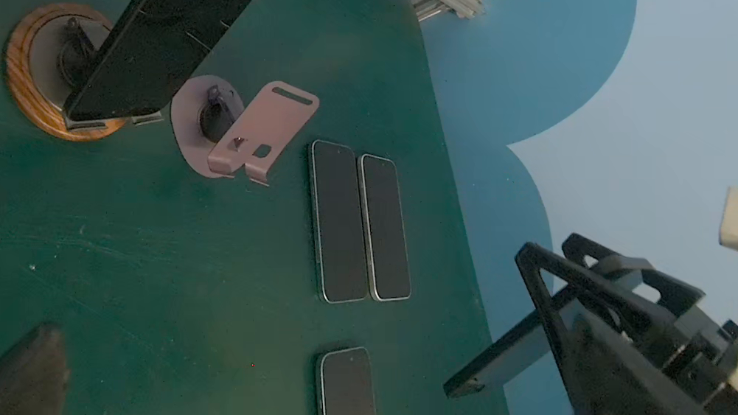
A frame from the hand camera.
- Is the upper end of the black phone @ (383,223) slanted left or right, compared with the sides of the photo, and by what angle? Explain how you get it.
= Ends: upper (375,153); lower (393,300)
Result: left by 7°
